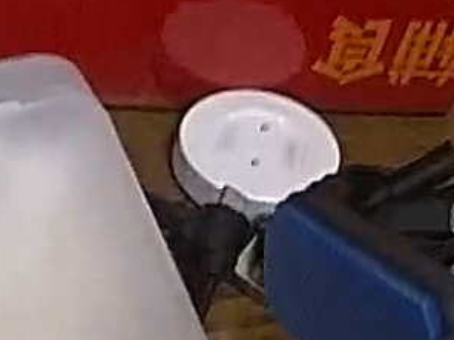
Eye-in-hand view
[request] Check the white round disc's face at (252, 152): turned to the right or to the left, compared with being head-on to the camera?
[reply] To the right.
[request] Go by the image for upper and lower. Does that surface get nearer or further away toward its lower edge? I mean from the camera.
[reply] Nearer.
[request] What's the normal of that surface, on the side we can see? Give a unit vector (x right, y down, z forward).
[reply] (0.18, -0.71, -0.68)
